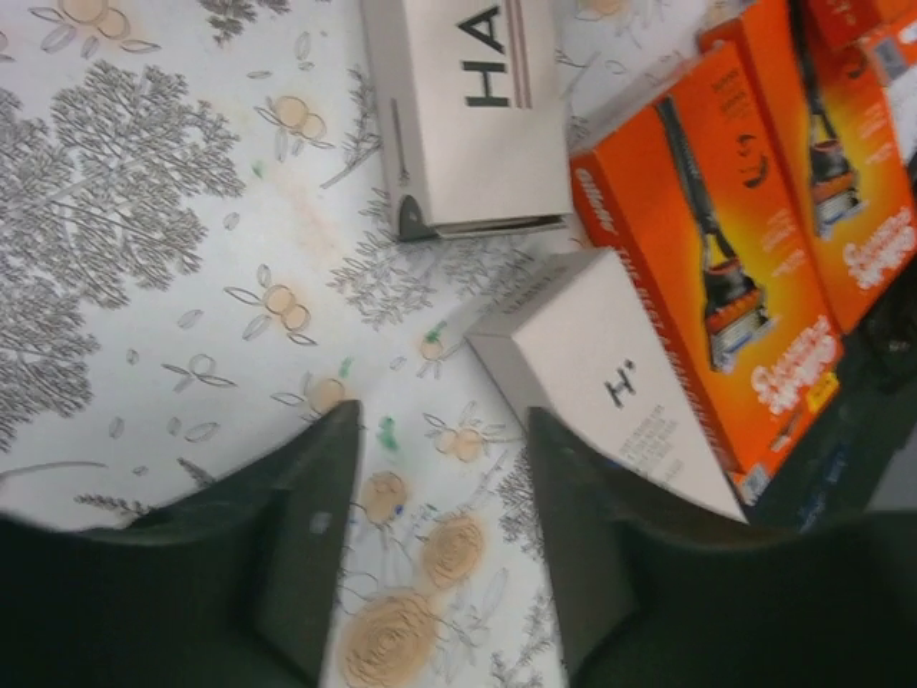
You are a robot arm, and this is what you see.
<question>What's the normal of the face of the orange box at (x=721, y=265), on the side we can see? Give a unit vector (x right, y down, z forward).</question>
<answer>x=0.50, y=0.07, z=-0.87</answer>
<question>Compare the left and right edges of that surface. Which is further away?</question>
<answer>right</answer>
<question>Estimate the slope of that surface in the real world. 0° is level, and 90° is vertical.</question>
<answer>0°</answer>
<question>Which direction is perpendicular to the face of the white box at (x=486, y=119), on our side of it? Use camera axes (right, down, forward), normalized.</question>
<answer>x=0.49, y=0.09, z=-0.86</answer>
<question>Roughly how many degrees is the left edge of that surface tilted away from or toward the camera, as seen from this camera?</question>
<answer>toward by 33°</answer>
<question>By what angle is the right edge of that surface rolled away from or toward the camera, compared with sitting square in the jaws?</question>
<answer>away by 29°</answer>
